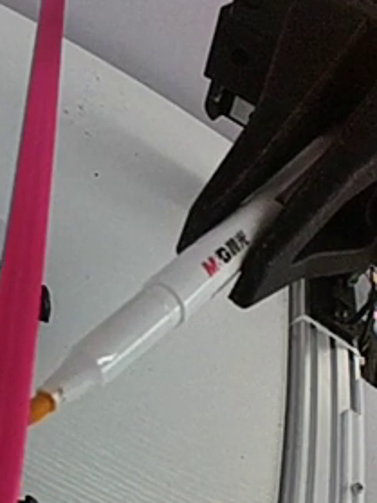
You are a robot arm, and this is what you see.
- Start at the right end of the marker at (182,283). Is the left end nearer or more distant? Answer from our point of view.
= Nearer.
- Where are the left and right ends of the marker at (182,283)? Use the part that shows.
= (30,421) and (329,139)
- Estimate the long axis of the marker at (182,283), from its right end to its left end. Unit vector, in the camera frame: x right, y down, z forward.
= (-0.55, 0.49, -0.68)
